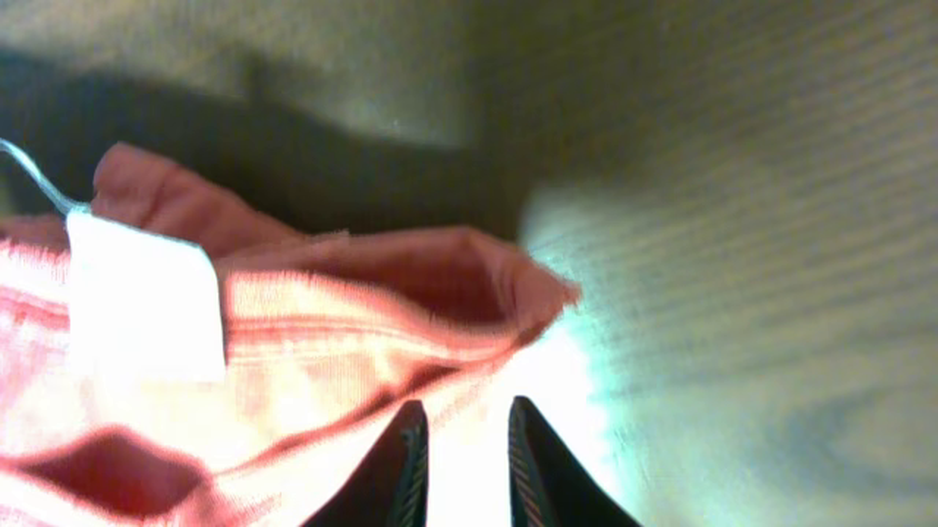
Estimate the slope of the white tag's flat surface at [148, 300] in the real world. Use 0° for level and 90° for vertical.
4°

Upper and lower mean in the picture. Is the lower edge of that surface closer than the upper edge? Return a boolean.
false

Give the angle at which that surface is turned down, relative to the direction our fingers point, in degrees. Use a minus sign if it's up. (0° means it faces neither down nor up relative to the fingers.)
-4

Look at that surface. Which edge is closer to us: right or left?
the right edge

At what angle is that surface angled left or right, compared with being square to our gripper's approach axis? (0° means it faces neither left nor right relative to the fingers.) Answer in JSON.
{"direction": "left", "degrees": 5}

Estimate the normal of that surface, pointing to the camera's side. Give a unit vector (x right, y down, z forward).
(-0.08, 0.35, -0.93)

